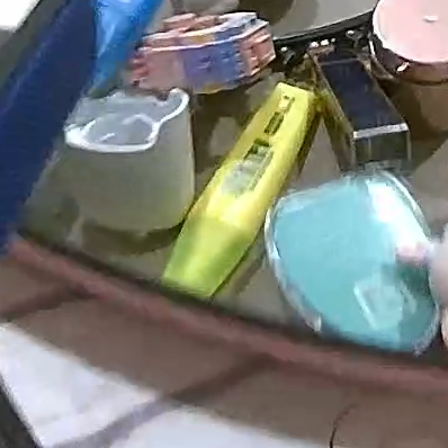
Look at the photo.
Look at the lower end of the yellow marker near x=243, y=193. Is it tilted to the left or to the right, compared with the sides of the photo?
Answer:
left
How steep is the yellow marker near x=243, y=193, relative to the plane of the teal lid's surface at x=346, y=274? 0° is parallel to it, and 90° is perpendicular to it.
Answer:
2°
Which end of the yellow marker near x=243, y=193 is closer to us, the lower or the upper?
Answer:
lower
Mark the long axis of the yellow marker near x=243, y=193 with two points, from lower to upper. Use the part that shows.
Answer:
x=180, y=296 and x=305, y=86
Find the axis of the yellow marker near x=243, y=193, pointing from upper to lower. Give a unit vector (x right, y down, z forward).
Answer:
x=-0.48, y=0.83, z=-0.27
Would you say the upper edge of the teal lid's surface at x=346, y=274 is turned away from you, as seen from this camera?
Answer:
yes
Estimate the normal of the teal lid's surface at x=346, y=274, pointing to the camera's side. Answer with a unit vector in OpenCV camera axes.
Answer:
x=-0.14, y=-0.34, z=-0.93
